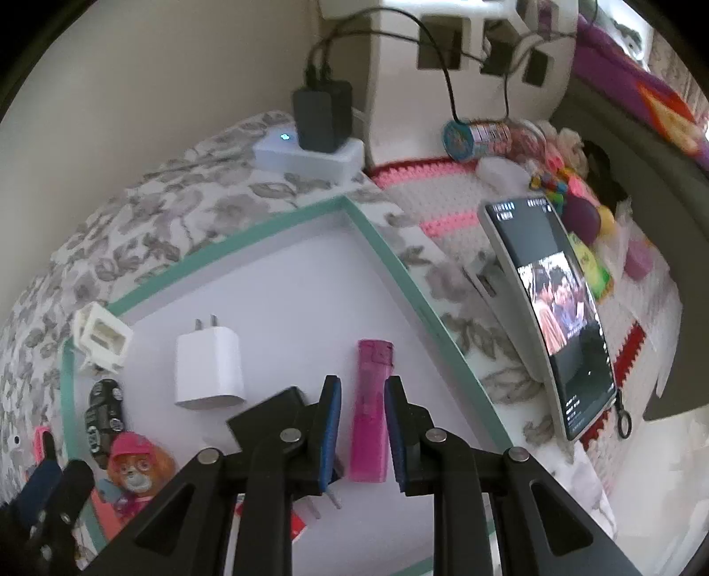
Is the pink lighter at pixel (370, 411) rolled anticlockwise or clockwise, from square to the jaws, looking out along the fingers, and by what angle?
4 degrees clockwise
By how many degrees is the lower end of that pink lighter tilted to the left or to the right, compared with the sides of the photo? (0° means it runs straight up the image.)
3 degrees left
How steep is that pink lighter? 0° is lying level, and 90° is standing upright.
1 degree
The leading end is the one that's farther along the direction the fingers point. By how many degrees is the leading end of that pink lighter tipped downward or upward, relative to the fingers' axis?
48 degrees up
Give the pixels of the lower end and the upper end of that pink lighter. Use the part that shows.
(366, 482) and (373, 339)
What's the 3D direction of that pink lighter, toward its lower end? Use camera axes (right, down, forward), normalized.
(-0.07, 0.85, -0.53)
